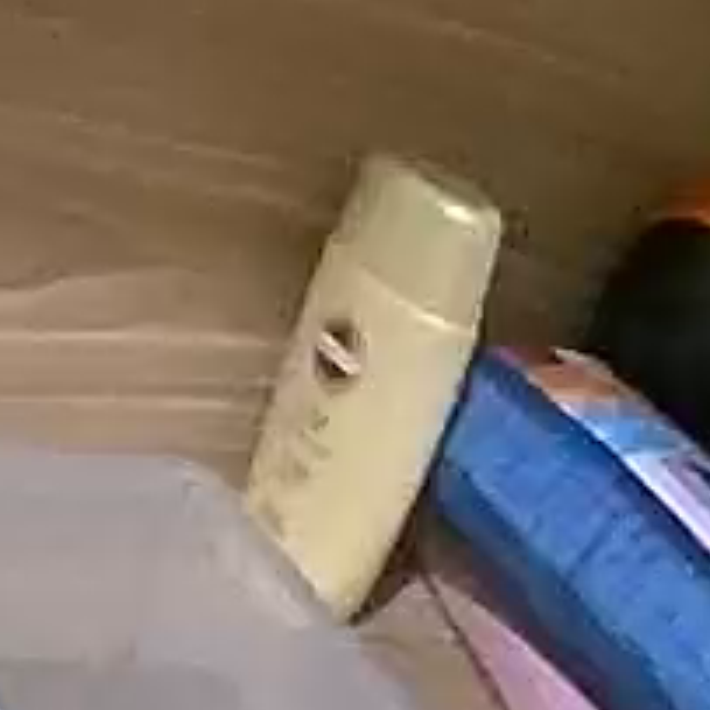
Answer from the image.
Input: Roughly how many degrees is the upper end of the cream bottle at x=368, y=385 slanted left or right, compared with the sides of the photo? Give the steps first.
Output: Ends: upper x=432, y=167; lower x=295, y=601
Result: right by 17 deg
